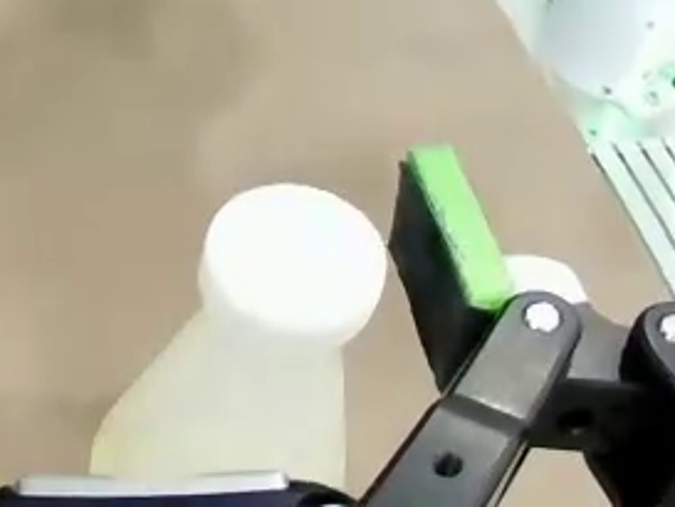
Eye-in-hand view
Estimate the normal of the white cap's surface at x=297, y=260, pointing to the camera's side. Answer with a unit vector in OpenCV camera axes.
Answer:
[0.17, -0.65, -0.74]
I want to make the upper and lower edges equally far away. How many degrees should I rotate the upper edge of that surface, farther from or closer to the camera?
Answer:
turn it 41° closer to the camera
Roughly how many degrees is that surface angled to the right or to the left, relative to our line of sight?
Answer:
11° right
